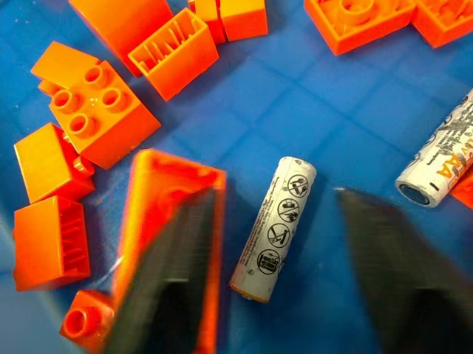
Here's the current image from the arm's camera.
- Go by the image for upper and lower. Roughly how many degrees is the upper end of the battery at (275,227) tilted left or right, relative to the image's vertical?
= 21° right
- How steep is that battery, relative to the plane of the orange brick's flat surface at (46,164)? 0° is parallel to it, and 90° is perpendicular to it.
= 3°
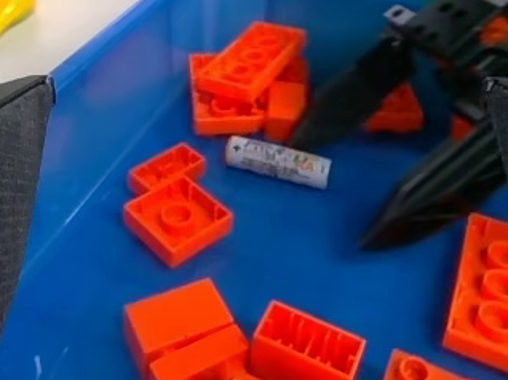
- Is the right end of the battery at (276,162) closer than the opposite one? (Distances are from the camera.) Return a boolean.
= true
